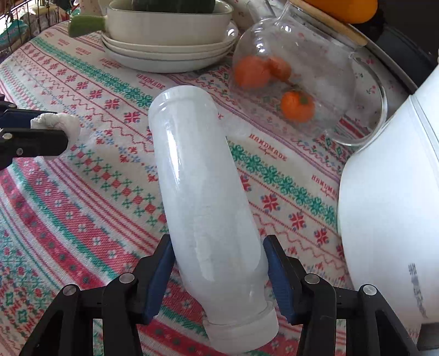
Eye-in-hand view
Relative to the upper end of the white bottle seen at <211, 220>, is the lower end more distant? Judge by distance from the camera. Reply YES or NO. NO
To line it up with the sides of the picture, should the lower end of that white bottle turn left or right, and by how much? Turn it 17° left
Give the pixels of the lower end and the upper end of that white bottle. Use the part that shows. <254, 349> and <173, 87>
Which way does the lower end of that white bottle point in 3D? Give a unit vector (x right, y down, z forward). [0.30, 0.89, -0.34]
